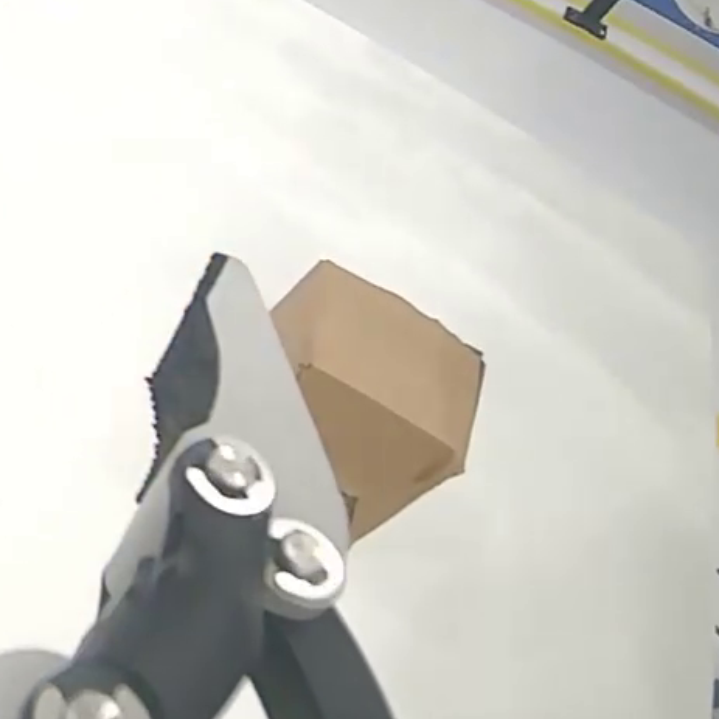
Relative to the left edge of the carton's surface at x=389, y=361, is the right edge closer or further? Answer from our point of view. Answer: Further.
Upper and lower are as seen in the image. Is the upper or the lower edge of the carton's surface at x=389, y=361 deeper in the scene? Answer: Upper.
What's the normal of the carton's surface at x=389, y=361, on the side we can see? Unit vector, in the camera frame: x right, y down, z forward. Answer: [0.59, -0.57, -0.57]
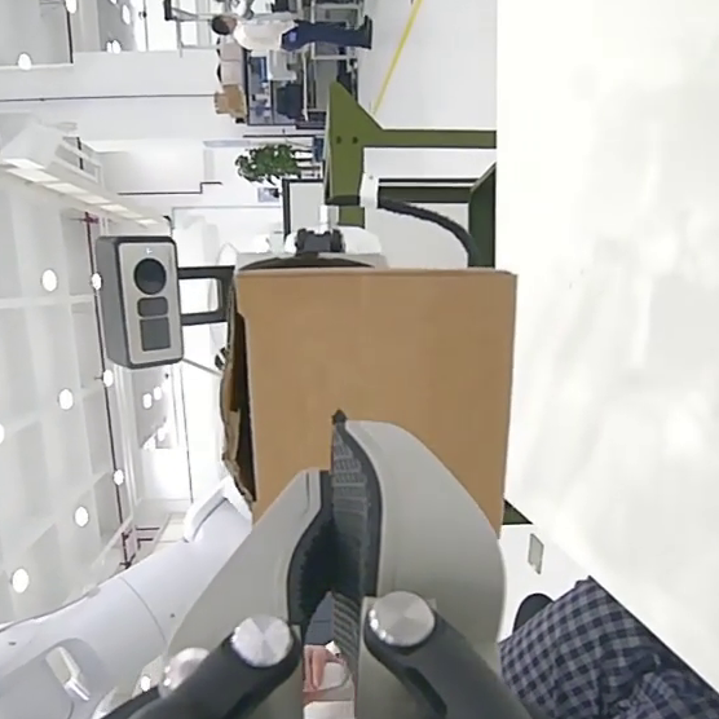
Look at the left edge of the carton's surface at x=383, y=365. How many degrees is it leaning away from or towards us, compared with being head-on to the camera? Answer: Away by 3 degrees.
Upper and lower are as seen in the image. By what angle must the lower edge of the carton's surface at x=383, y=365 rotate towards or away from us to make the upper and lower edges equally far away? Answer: Turn it towards us by 8 degrees.
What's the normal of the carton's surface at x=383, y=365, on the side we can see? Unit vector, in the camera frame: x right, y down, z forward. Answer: [-0.09, 0.13, -0.99]
